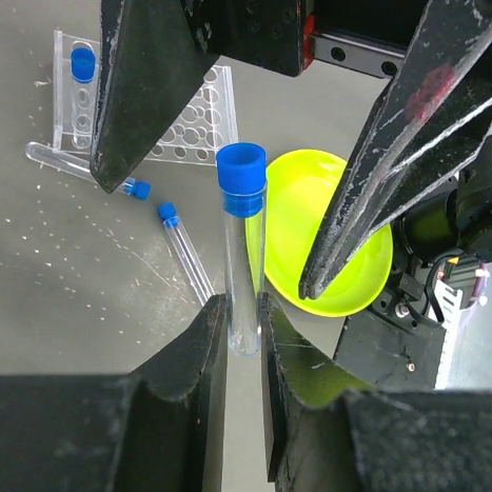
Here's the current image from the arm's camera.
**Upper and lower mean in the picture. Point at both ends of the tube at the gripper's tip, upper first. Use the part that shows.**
<241, 143> and <247, 355>

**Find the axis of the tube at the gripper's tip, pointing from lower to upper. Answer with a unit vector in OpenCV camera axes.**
x=-0.02, y=-0.72, z=-0.69

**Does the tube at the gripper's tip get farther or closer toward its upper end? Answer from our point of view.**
Closer.

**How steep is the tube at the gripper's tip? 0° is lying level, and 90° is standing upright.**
50 deg.

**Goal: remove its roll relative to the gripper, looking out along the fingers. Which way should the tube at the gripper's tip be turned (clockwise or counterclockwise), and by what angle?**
Turn it 1 deg clockwise.

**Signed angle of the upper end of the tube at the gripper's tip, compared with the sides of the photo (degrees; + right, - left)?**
-2

